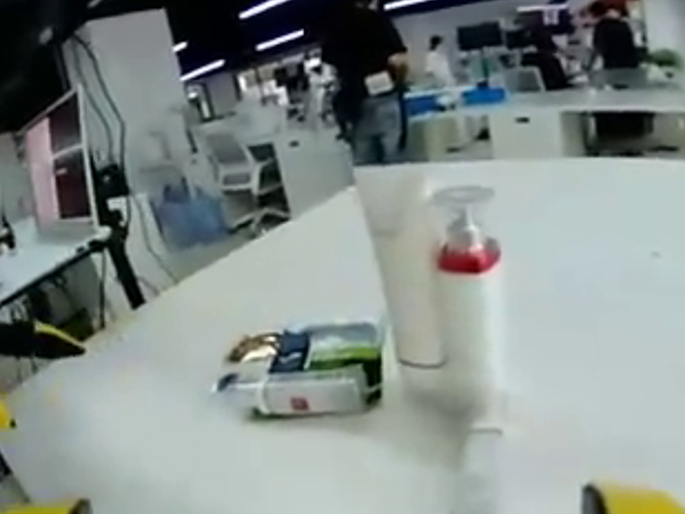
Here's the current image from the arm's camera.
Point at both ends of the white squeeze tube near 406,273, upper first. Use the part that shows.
387,163 and 423,384

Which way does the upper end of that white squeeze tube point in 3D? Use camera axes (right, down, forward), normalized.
x=-0.20, y=-0.94, z=-0.29

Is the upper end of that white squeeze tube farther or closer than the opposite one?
Closer.

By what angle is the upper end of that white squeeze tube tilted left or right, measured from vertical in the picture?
9° left.

